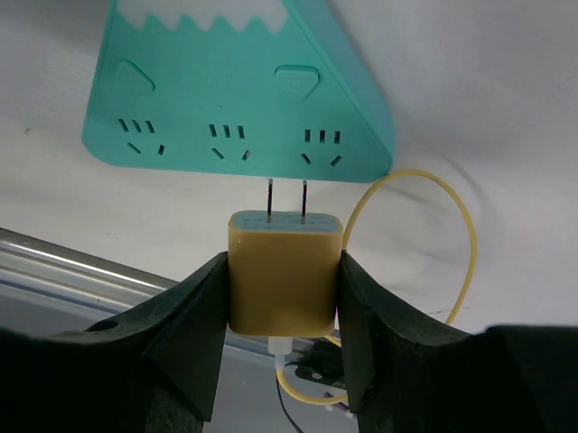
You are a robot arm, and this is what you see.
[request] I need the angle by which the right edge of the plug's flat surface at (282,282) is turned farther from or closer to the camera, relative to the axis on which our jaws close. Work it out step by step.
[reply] Normal (right, down, forward): (0.00, 0.21, -0.98)
Line between the fingertips: (1.00, 0.00, -0.03)
Result: 2 deg farther.
